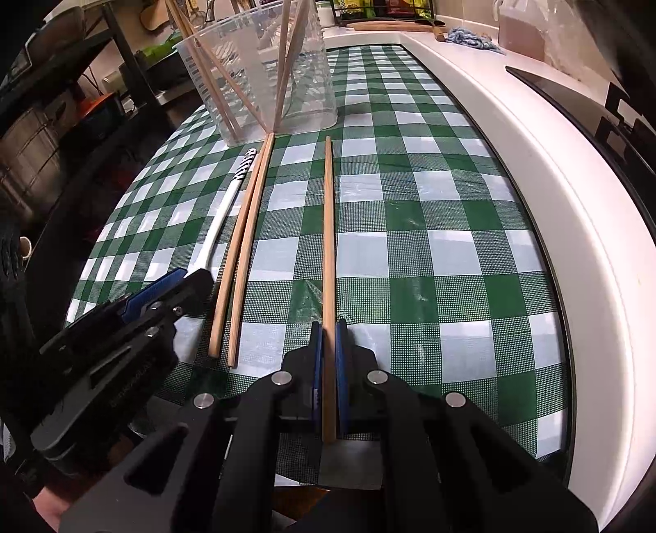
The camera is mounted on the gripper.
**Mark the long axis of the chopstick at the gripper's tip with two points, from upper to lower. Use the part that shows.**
<328, 136> and <329, 442>

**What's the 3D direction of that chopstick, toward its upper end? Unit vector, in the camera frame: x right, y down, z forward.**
(0.00, -0.84, 0.54)

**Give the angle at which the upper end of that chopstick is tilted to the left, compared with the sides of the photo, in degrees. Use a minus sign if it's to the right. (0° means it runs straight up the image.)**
0

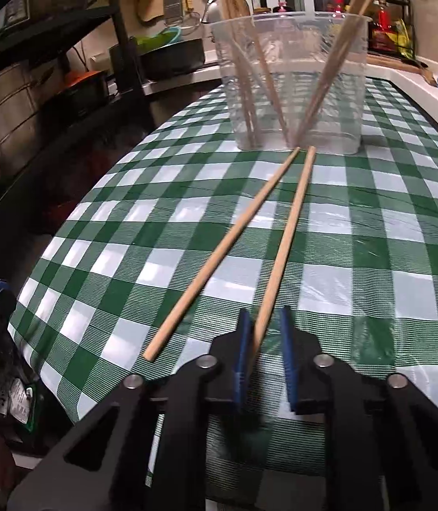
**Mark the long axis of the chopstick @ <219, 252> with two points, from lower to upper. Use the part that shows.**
<147, 360> and <299, 149>

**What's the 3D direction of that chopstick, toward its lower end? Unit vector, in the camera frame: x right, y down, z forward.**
(-0.53, 0.73, -0.44)

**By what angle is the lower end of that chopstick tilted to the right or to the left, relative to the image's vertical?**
36 deg to the left

